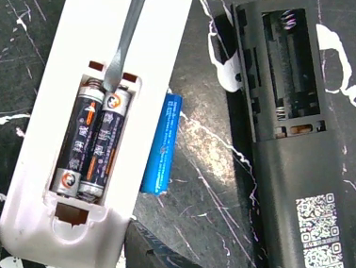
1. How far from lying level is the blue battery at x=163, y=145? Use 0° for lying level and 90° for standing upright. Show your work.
Ends: upper x=175, y=95; lower x=152, y=194
Axis, lower to upper (right, down, forward): x=0.19, y=-0.97, z=0.17
Up: x=0.42, y=-0.11, z=-0.90
Result: 2°
